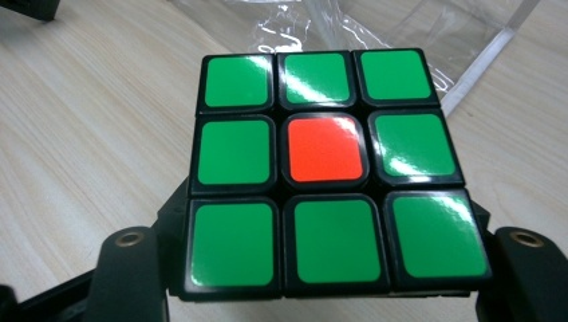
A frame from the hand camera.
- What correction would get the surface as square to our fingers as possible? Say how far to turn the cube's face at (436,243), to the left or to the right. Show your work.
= Normal (right, down, forward): [-0.02, -0.43, -0.90]
Fingers: [-0.01, -0.31, 0.95]
Result: Turn it 2 degrees right
